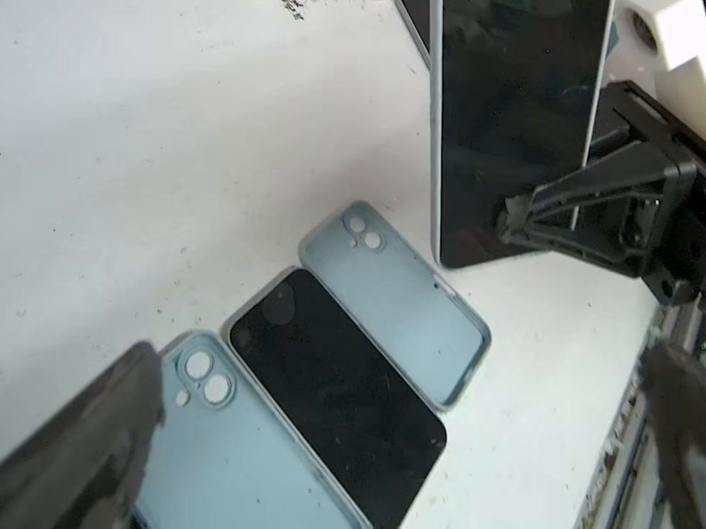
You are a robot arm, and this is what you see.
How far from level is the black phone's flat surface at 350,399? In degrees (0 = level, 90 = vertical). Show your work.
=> Normal (right, down, forward): [0.28, -0.43, -0.86]
Up: [0.27, -0.46, -0.84]
Result: 3°
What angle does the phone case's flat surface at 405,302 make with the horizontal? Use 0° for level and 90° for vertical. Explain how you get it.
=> Normal (right, down, forward): [0.26, -0.45, -0.85]
Up: [0.27, -0.46, -0.84]
Result: 1°
